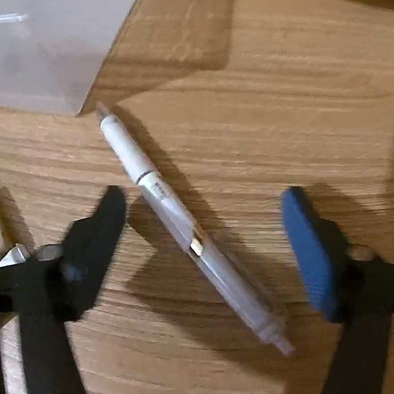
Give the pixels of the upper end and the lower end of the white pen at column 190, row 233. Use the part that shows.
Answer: column 96, row 105 and column 294, row 349
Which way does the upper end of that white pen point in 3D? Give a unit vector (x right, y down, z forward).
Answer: (-0.60, -0.73, 0.32)
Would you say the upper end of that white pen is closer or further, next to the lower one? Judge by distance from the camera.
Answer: Further
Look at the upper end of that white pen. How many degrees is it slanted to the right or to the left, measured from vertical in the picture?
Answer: To the left by 39 degrees
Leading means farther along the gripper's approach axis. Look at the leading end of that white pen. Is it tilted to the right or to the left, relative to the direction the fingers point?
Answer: To the left
